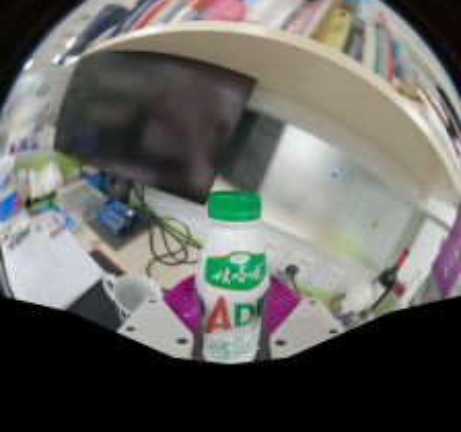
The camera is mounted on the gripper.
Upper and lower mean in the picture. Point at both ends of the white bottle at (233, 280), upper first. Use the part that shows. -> (237, 192) and (227, 363)
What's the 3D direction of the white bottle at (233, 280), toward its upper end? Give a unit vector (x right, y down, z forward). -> x=0.05, y=-1.00, z=-0.03
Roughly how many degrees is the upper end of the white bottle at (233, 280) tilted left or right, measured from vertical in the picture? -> Right by 3°
